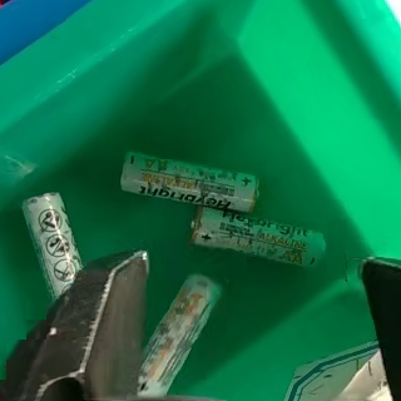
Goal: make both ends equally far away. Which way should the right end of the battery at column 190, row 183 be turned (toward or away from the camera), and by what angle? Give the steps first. Ends: right column 258, row 194; left column 122, row 173
Axis, left to right (right, down, forward): [0.99, 0.15, 0.05]
Result: turn it 1 degree toward the camera
